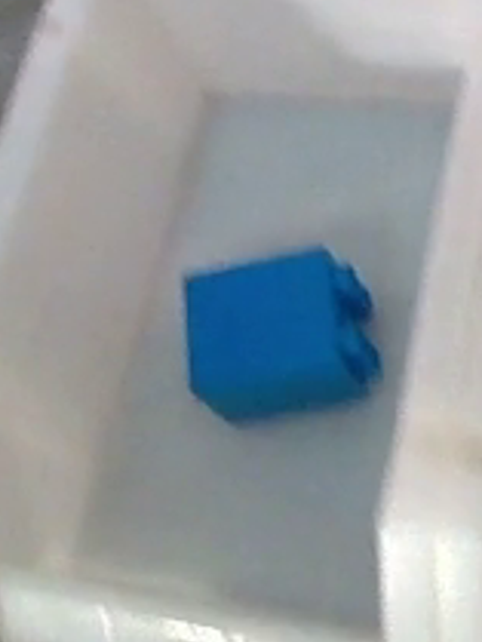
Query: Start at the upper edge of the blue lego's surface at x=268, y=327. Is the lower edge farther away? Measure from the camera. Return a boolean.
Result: False
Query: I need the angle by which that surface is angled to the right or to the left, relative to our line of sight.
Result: 19° left
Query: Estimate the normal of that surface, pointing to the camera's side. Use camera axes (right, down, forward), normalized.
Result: (-0.32, -0.34, -0.88)
